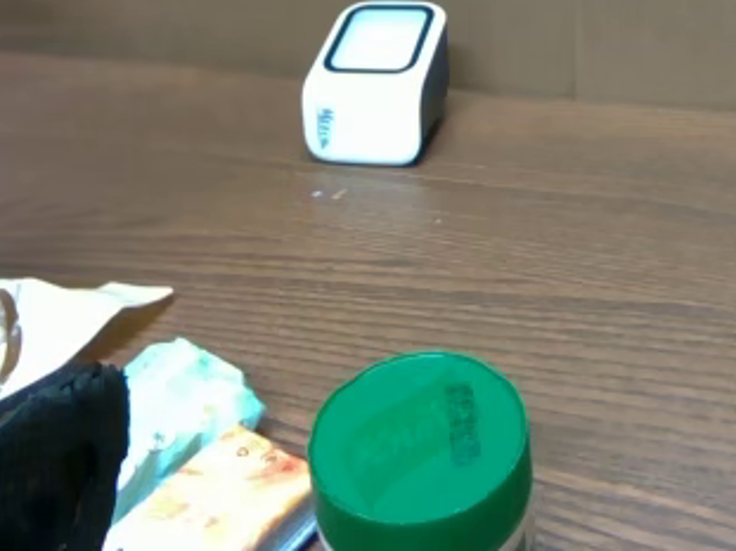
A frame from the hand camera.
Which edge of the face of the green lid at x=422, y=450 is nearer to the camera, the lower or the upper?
lower
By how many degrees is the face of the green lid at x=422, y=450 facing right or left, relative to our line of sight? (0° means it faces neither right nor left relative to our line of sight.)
7 degrees left
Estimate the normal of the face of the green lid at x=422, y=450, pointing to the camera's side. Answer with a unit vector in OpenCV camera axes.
(-0.13, -0.78, -0.61)
